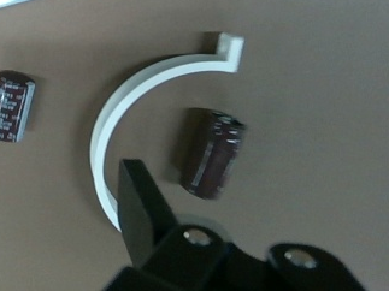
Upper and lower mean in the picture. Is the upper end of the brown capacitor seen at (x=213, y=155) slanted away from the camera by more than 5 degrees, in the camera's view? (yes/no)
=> No
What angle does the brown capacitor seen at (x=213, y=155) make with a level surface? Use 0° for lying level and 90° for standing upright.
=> 3 degrees
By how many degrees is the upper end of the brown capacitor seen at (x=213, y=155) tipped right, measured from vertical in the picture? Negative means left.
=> 20
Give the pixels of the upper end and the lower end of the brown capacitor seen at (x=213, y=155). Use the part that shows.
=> (x=227, y=114) and (x=198, y=196)
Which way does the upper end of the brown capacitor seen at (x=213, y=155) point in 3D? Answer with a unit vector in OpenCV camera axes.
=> [0.34, -0.90, -0.28]
